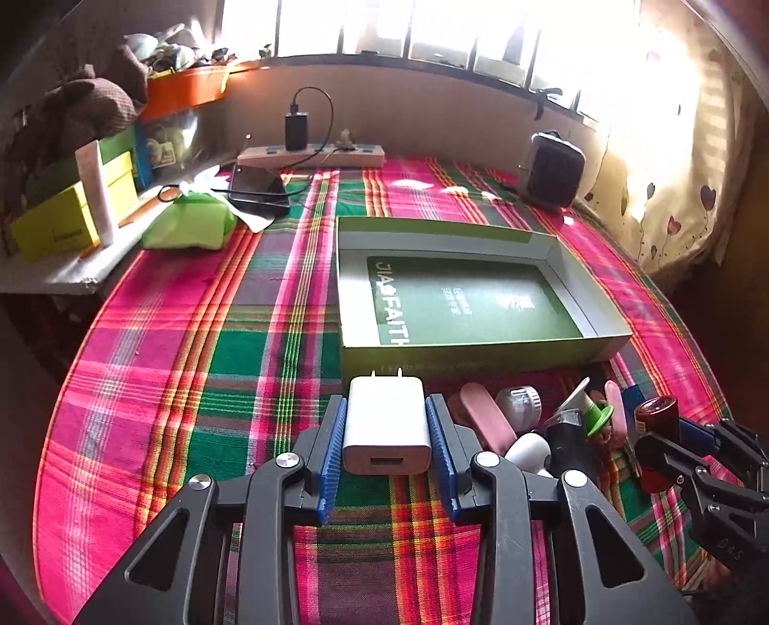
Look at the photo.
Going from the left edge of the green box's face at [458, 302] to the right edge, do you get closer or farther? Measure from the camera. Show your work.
Normal (right, down, forward): x=0.12, y=-0.70, z=-0.71
Result: farther
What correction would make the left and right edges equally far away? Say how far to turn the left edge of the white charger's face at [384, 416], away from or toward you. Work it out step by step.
Normal (right, down, forward): x=-0.01, y=-0.86, z=-0.51
Result: turn it toward me by 1°
